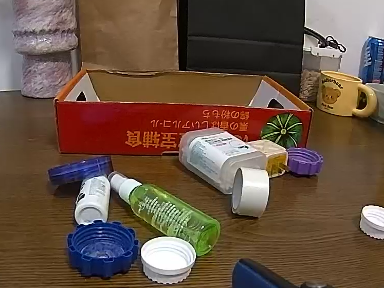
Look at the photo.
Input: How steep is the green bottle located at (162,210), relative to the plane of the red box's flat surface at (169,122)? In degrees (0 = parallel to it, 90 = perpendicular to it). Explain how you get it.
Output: Ends: right (215,243); left (108,177)
Axis, left to right (right, down, forward): (0.71, 0.28, -0.64)
Other normal: (0.10, 0.40, -0.91)
Result: 50 deg.
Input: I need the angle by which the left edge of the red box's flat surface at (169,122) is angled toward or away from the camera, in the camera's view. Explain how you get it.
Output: Normal (right, down, forward): (0.10, 0.40, -0.91)
Result: Toward by 3 deg.
